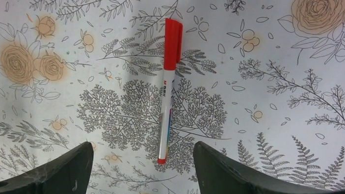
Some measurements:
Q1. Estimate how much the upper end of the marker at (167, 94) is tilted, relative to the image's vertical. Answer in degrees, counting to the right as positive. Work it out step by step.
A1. Ends: upper (175, 18); lower (160, 164)
Result: 6

